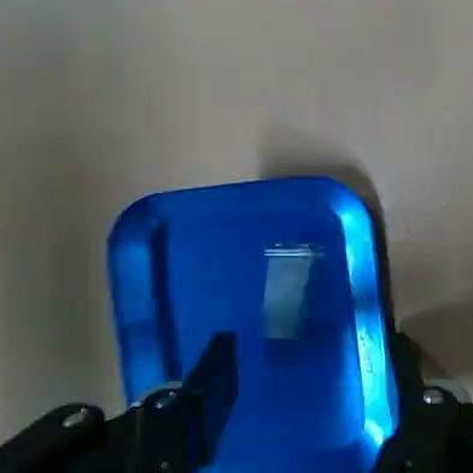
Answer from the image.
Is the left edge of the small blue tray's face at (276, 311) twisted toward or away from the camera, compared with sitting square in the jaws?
away
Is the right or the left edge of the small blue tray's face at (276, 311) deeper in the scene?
left
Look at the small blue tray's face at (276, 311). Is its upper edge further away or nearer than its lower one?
nearer
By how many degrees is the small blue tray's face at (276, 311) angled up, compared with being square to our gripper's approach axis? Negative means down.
-1
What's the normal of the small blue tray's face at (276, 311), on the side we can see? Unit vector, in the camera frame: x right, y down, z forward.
x=-0.57, y=0.21, z=-0.80
